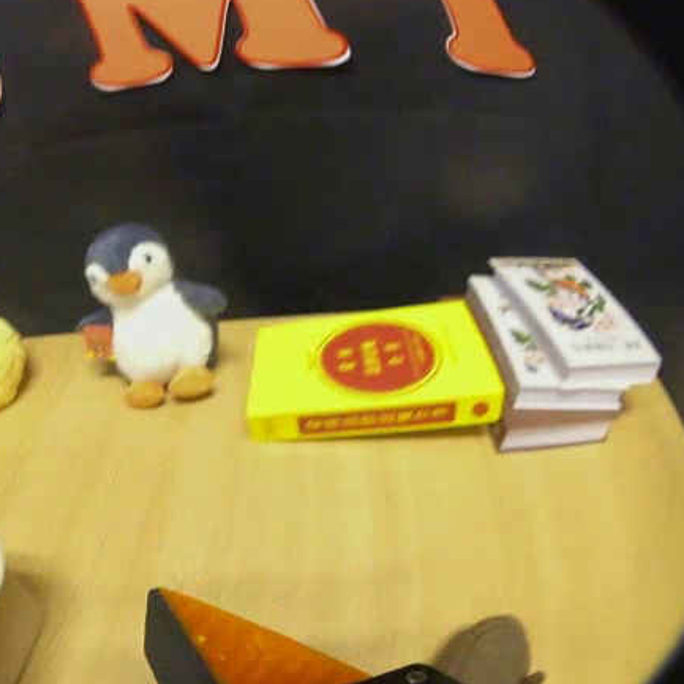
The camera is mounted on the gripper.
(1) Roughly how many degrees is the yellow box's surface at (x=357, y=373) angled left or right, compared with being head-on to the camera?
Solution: left by 6 degrees
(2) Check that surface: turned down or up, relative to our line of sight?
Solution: up
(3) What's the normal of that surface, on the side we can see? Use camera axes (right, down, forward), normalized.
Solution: x=-0.11, y=-0.80, z=-0.59
